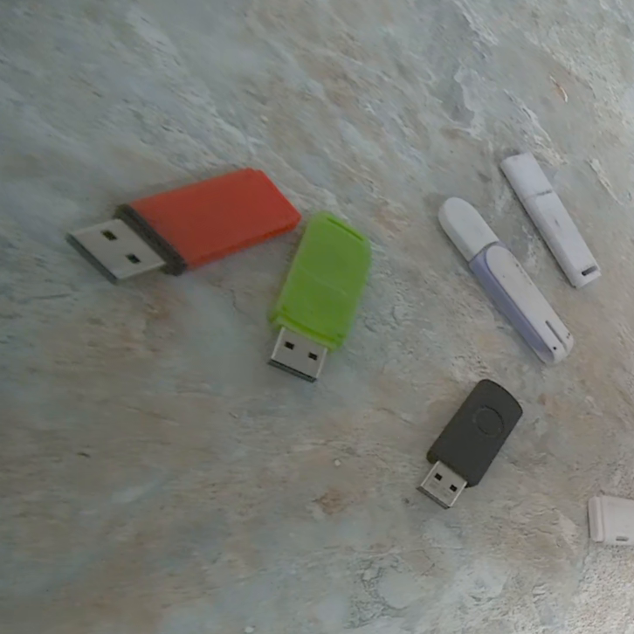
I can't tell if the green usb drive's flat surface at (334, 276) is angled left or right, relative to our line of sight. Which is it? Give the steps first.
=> Normal (right, down, forward): (0.36, -0.40, -0.84)
Result: Right
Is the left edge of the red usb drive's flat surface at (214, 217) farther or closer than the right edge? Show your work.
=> Normal (right, down, forward): (0.50, -0.26, -0.82)
Result: Closer
